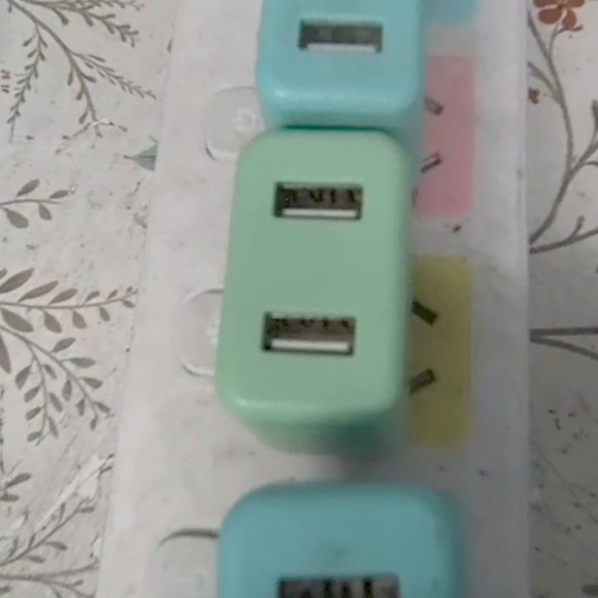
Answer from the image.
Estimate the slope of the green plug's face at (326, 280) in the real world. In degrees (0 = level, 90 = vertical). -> 1°.
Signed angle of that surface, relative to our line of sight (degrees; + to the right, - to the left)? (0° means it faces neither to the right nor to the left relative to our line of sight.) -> -5
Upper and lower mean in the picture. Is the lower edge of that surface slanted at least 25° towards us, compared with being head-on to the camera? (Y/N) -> N
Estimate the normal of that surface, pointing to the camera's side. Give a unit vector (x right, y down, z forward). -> [-0.12, -0.25, -0.96]
